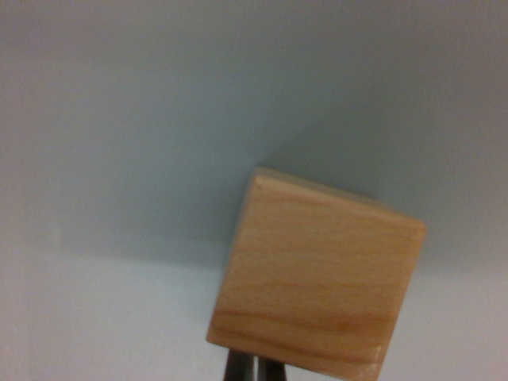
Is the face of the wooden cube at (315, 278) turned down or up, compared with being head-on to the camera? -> Down
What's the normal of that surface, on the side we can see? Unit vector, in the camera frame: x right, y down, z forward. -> x=0.01, y=0.10, z=-1.00
